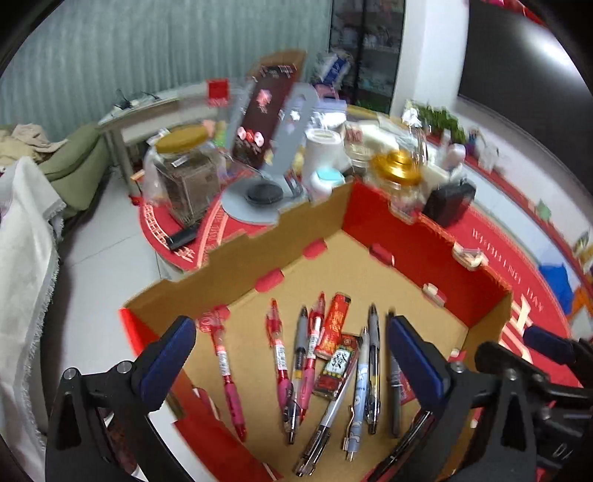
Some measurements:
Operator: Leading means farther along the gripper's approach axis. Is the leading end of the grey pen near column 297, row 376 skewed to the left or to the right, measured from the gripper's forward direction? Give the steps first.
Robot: Ends: upper column 305, row 306; lower column 287, row 444
Axis, lower to upper (right, down, forward): (0.10, -0.61, 0.78)
Fingers: (-0.03, -0.21, 0.98)
Result: right
